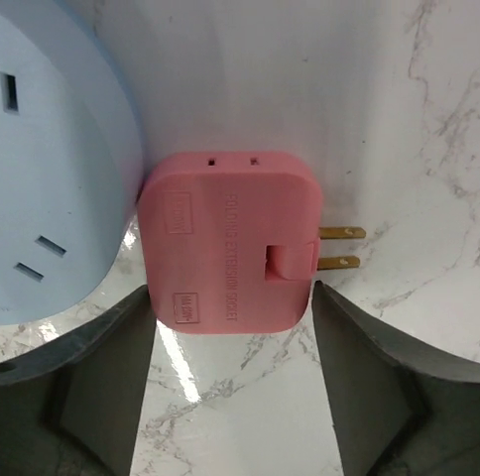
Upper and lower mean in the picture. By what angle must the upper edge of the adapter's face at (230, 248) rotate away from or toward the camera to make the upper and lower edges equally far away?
Turn it away from the camera by 32 degrees
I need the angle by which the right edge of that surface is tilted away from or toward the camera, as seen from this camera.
Away from the camera by 2 degrees
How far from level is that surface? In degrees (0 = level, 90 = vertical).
2 degrees
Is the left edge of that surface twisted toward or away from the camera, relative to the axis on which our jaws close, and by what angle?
Toward the camera by 2 degrees
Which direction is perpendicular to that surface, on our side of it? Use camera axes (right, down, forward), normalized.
x=0.05, y=0.51, z=-0.86
